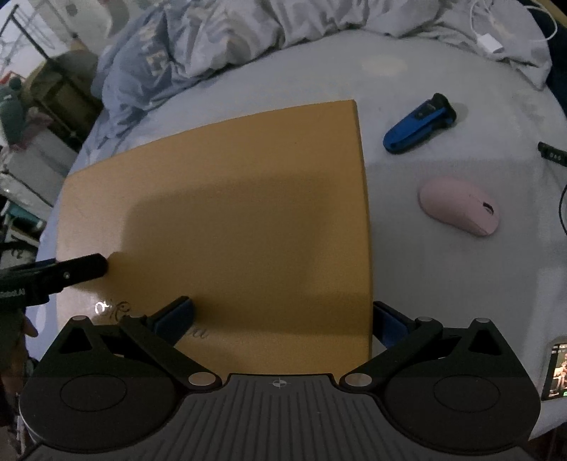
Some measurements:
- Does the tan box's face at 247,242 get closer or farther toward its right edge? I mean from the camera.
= Closer
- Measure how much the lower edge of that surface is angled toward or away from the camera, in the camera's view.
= Toward by 8 deg
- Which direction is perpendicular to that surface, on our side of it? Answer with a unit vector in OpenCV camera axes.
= (-0.25, -0.16, -0.95)
